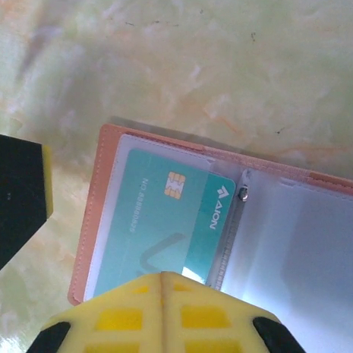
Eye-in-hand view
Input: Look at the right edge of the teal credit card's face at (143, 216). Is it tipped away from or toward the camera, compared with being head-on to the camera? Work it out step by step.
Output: Normal (right, down, forward): (-0.48, 0.01, -0.88)
Result: Toward.
